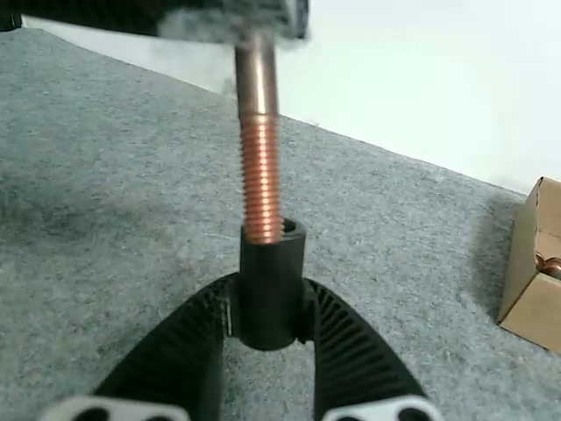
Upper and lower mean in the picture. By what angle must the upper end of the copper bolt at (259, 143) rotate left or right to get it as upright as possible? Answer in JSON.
{"turn": "right", "degrees": 9}
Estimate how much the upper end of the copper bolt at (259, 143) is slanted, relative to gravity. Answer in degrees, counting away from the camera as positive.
38
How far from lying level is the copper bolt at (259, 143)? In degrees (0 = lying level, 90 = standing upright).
51 degrees
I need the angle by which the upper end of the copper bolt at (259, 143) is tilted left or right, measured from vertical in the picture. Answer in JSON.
{"direction": "left", "degrees": 2}
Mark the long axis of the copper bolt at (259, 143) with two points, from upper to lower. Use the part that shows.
(254, 31) and (263, 243)
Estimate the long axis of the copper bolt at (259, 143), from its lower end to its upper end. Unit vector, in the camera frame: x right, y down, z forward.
x=-0.04, y=-1.00, z=0.01
